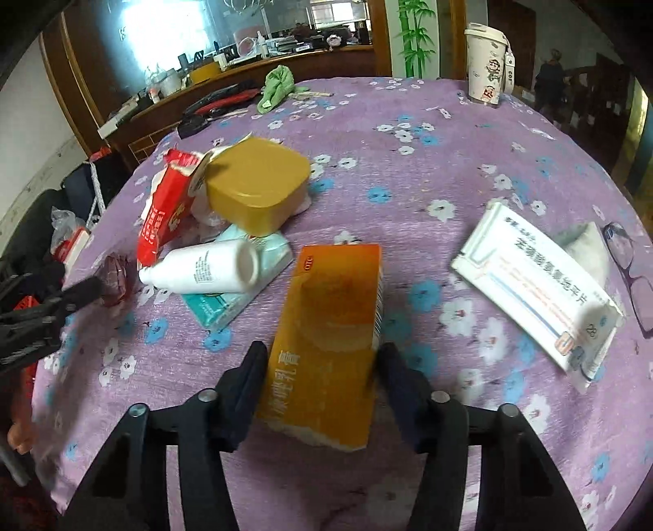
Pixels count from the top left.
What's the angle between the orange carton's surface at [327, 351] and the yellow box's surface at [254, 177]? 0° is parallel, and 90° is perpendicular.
25 degrees

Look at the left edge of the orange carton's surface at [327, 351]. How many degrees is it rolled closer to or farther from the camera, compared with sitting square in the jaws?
5 degrees farther

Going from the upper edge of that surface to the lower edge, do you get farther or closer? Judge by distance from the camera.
closer

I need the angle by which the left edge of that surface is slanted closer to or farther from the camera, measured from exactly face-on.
4 degrees farther

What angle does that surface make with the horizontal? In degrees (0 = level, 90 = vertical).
4 degrees

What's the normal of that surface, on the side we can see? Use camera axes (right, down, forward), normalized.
[-0.07, -0.62, -0.79]

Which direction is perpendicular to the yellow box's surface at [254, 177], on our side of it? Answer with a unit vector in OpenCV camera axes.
[0.26, -0.35, -0.90]

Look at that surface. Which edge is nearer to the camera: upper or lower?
lower

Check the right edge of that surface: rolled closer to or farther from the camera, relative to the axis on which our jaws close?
farther

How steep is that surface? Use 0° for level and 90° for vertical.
28 degrees

